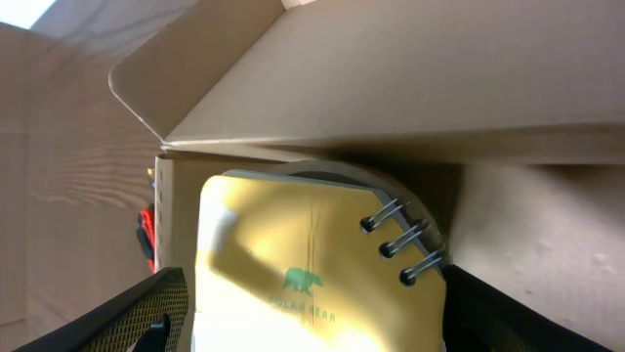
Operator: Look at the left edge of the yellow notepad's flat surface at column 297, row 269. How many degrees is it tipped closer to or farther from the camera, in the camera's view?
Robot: Farther by 27 degrees
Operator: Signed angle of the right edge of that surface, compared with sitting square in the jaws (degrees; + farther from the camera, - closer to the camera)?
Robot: -24
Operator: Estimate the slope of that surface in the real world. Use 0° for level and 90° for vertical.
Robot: 13 degrees
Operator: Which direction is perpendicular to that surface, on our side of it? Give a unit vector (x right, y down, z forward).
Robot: (-0.40, -0.02, -0.92)
